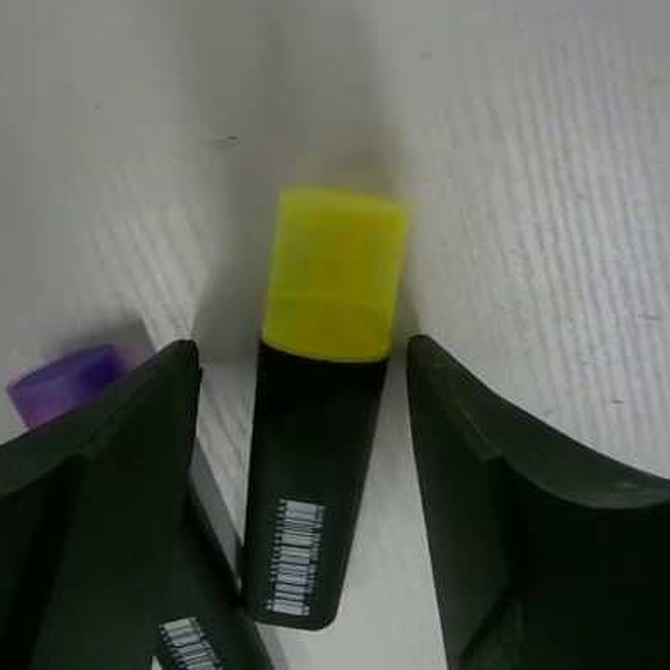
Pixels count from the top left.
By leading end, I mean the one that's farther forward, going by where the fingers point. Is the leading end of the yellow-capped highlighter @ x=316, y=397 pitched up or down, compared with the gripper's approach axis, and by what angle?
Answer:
55 deg up
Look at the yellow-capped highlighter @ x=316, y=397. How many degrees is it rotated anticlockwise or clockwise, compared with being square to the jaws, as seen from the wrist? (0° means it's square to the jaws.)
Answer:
10 deg clockwise
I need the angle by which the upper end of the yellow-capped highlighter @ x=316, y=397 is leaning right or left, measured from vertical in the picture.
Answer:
8 deg right
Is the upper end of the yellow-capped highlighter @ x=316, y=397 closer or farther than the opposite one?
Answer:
Closer
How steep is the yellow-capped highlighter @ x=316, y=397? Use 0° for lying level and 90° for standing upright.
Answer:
1 deg
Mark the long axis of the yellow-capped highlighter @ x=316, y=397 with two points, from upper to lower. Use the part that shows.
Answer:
x=346, y=191 and x=283, y=625
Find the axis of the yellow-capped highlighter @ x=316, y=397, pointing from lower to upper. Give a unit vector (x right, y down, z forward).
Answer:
[0.14, -0.92, -0.36]
